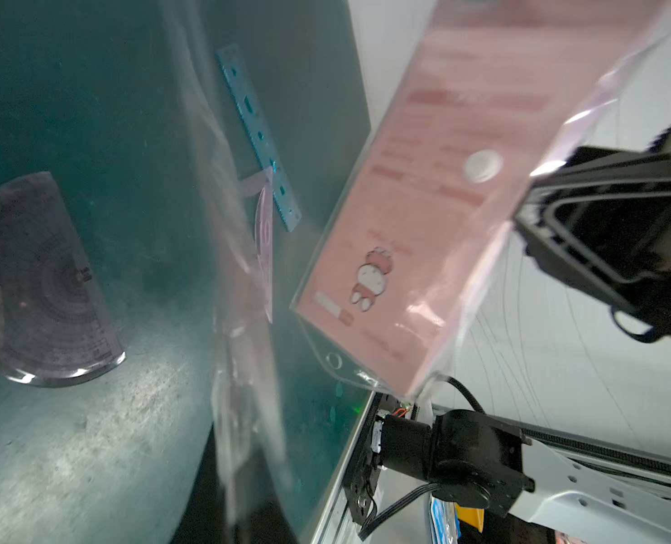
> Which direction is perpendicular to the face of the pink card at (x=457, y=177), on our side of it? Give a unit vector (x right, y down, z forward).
(-0.40, -0.06, -0.91)
